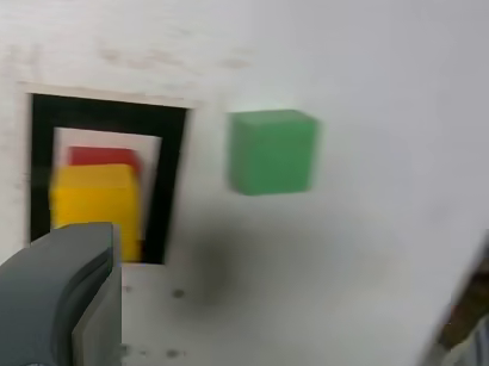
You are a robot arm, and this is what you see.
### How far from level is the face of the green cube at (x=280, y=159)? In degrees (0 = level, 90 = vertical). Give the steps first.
Normal (right, down, forward): [0.21, 0.26, -0.94]
Up: [0.28, 0.29, -0.92]
Result: 4°

